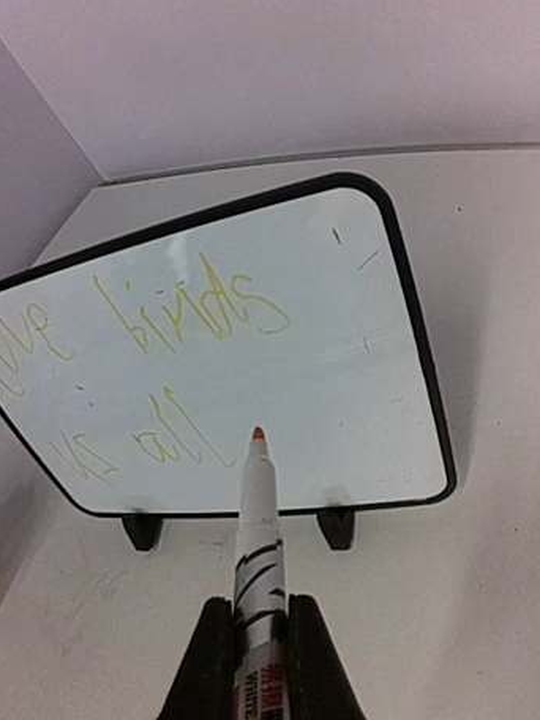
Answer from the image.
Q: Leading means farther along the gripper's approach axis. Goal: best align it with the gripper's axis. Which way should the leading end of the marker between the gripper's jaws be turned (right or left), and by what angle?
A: 0°.
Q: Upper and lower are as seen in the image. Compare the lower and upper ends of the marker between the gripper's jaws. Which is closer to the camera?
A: Lower.
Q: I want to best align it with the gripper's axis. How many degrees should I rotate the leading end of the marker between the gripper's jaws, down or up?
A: Turn it 3° up.
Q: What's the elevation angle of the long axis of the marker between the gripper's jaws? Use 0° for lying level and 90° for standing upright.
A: 24°.
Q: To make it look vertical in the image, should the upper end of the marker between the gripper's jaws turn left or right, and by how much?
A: 0°.
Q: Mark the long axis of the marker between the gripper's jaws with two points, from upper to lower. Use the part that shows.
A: (260,428) and (258,719)
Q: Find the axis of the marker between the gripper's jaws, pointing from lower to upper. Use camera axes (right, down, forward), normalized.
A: [-0.01, -0.42, 0.91]
